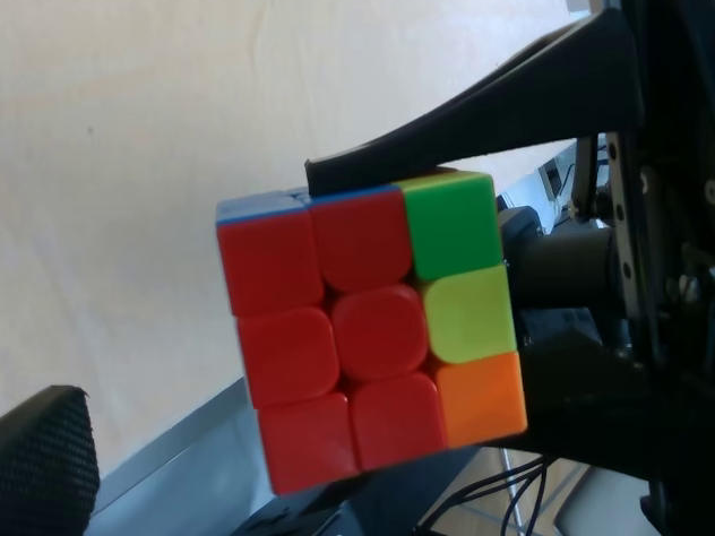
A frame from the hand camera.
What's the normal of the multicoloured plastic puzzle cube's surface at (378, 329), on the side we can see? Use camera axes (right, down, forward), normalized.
(0.12, 0.16, -0.98)
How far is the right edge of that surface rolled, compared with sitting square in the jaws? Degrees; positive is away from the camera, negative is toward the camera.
7
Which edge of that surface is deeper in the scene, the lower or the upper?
lower
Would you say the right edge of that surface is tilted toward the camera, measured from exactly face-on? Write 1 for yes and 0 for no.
0
